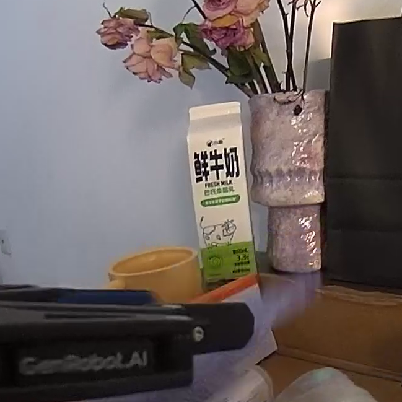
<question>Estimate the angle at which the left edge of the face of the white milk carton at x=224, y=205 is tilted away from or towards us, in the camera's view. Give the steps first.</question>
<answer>Normal (right, down, forward): [-0.10, 0.11, -0.99]
Result: Away by 3 degrees.</answer>
